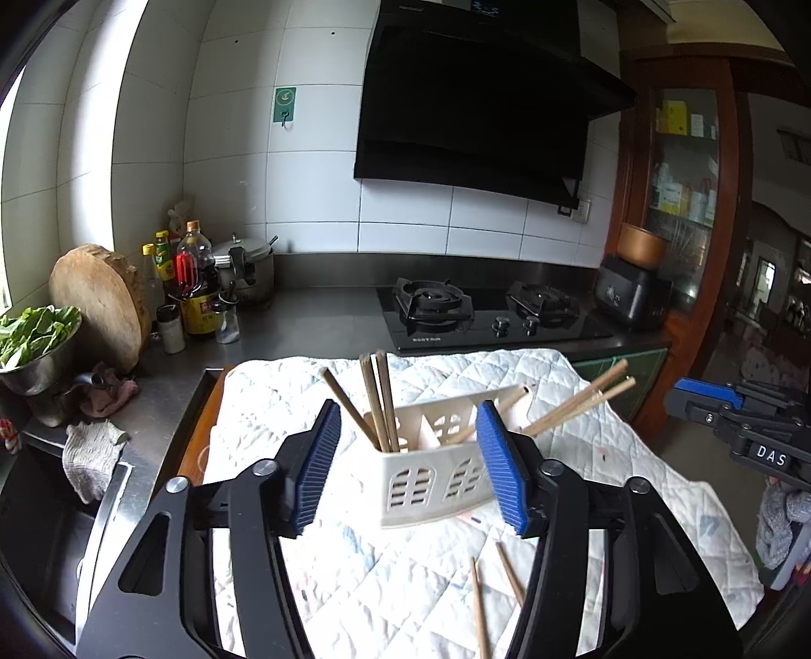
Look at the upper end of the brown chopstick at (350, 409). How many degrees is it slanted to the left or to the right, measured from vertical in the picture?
left by 37 deg
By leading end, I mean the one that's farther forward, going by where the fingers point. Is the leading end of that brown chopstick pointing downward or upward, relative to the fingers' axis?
down
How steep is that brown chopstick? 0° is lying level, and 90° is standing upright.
64 deg
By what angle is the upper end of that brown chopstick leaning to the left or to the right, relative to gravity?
left by 25 deg
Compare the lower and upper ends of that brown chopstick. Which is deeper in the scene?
lower
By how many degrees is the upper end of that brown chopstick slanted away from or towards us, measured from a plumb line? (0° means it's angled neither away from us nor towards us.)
towards by 7 deg
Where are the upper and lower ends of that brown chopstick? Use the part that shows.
(321, 368) and (381, 448)
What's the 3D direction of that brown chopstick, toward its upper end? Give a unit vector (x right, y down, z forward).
(-0.34, -0.76, -0.55)
